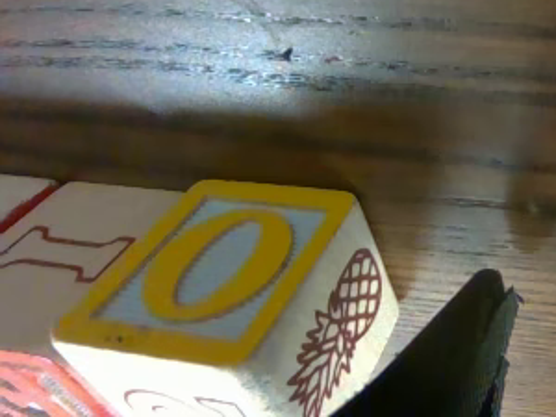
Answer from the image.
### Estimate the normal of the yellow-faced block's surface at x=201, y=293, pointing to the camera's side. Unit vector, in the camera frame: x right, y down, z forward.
[-0.32, -0.68, -0.65]

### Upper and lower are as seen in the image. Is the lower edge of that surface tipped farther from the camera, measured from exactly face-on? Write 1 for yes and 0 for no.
0

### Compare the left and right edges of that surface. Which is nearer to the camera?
the right edge

